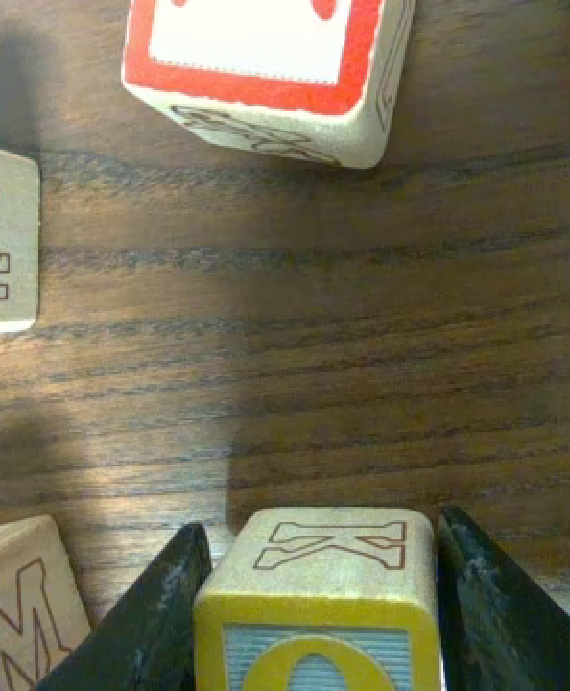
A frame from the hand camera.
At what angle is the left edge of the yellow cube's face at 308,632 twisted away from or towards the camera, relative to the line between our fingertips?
Away from the camera by 8 degrees.

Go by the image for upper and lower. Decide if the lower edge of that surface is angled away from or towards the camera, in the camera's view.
Away from the camera.

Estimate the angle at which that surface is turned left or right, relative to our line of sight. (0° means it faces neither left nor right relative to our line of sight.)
Left by 9 degrees.

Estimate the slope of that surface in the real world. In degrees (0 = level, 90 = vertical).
3 degrees.

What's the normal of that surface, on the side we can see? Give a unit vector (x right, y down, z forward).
x=-0.18, y=0.08, z=-0.98

